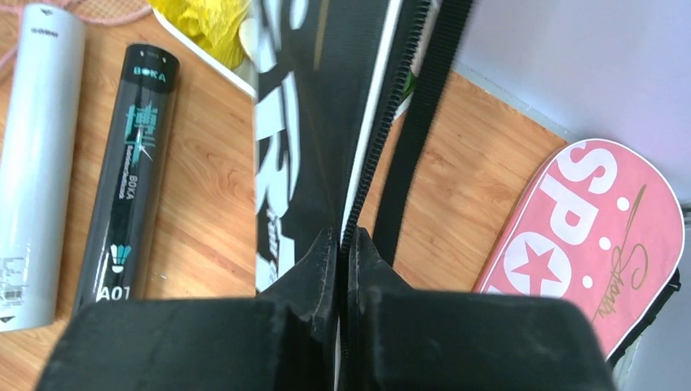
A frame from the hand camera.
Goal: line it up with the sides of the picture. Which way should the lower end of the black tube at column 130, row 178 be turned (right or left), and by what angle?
turn it 11° right
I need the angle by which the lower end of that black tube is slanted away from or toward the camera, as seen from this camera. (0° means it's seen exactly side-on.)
13° toward
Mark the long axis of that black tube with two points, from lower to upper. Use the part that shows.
column 105, row 314 and column 156, row 47
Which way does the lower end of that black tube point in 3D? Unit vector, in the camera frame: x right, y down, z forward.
x=-0.05, y=0.98, z=-0.22
